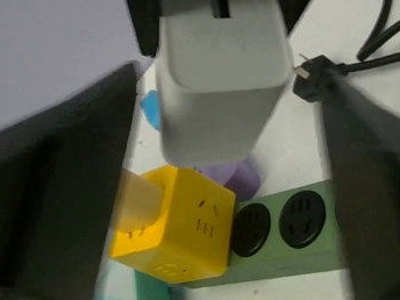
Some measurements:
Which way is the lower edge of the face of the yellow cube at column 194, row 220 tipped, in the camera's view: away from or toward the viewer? toward
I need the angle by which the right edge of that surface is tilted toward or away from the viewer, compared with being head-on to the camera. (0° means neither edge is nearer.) away by 42°
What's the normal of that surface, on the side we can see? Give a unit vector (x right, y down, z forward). x=0.67, y=-0.24, z=-0.71
